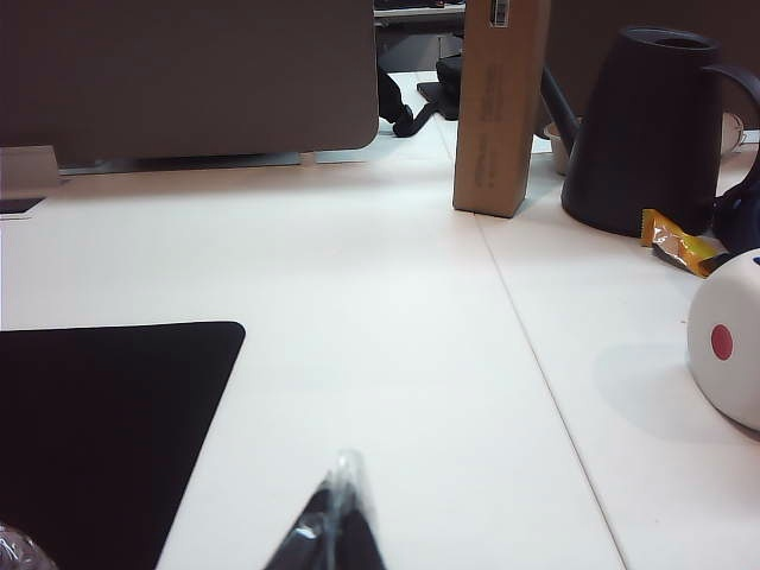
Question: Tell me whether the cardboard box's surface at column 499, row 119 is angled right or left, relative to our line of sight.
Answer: left

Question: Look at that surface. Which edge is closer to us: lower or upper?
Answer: upper

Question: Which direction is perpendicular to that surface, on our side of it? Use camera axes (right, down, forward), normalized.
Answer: [-0.42, 0.52, -0.74]

